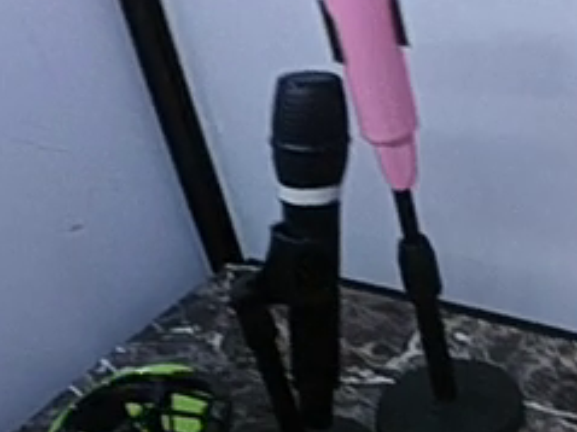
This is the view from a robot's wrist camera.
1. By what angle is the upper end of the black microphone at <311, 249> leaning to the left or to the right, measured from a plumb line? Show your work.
Ends: upper <306, 71>; lower <320, 428>
Axis, lower to upper (right, down, forward): [-0.05, -0.92, -0.40]
Up: [-0.26, -0.88, -0.40]
Result: 12 degrees to the right.
